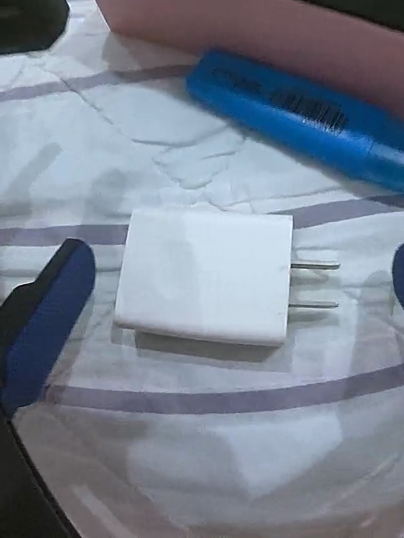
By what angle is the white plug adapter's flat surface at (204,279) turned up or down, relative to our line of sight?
Up by 7 deg
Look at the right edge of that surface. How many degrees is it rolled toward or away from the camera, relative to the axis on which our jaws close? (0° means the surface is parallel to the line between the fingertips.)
Toward by 5 deg
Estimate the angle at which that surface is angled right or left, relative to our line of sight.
Left by 10 deg
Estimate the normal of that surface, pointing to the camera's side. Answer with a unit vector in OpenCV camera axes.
[-0.17, -0.14, -0.97]
